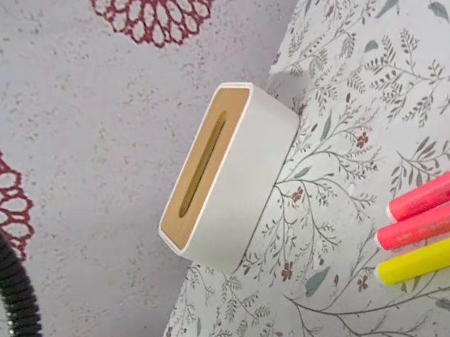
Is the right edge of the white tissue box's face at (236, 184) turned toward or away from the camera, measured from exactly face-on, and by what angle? away from the camera by 18°
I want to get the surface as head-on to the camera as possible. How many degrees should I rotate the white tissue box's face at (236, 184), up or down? turn it up by 7°
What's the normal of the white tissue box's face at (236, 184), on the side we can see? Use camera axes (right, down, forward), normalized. x=0.28, y=0.10, z=-0.95
